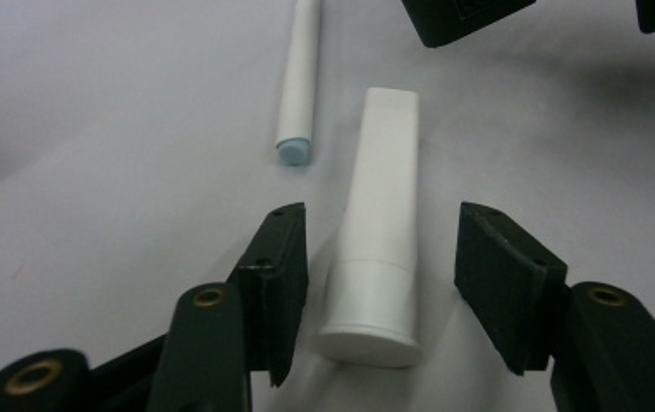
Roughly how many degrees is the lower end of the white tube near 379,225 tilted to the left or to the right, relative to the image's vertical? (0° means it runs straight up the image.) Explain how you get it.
Ends: lower 363,364; upper 393,89
Result: to the left by 6 degrees

